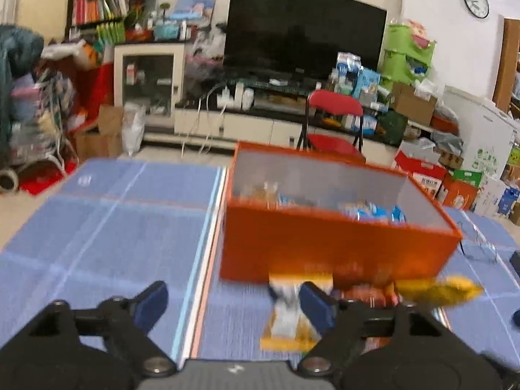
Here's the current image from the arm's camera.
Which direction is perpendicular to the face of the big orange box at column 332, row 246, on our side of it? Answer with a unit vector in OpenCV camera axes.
x=0.01, y=0.50, z=-0.87
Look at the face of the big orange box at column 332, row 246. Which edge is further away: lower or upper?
the lower edge
